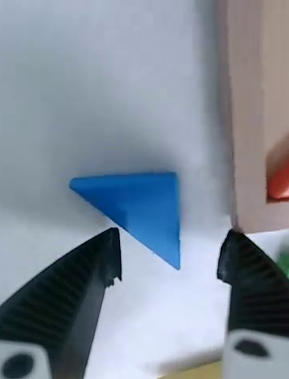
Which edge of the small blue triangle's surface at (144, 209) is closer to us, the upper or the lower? The upper edge
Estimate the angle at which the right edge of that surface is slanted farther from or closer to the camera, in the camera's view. 2° farther from the camera
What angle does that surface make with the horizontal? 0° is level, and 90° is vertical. 1°
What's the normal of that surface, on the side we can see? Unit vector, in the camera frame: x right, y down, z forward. [0.03, 0.38, -0.92]
